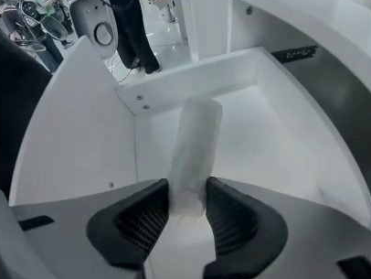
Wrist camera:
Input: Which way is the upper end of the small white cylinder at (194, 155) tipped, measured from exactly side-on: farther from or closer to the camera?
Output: Closer to the camera
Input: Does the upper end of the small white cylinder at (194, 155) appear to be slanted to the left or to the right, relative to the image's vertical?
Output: To the right
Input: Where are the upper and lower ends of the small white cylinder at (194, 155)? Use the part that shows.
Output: (203, 97) and (182, 219)
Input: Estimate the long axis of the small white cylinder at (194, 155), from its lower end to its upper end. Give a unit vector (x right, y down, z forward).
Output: x=0.16, y=-0.98, z=-0.11
